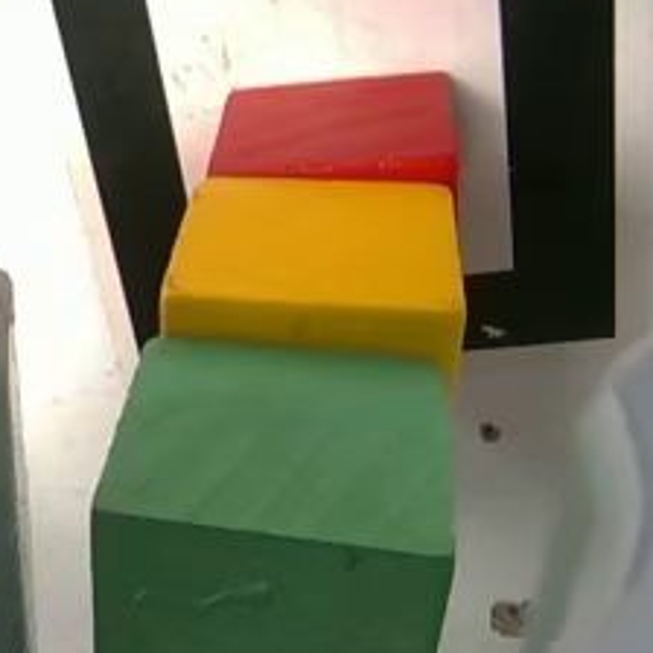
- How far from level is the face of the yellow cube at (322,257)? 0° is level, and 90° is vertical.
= 90°
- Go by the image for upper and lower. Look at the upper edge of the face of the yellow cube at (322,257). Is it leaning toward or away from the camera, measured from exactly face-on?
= Away
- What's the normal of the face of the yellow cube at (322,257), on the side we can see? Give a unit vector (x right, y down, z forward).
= (0.05, -0.85, -0.52)
